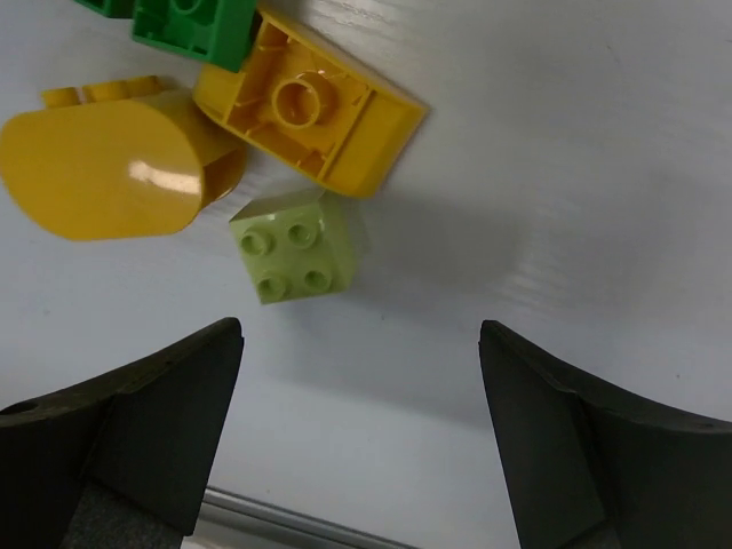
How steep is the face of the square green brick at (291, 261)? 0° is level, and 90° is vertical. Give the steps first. Normal (right, down, forward): [-0.10, 0.43, -0.90]
Up: [-0.14, 0.47, -0.87]
Result: 4°
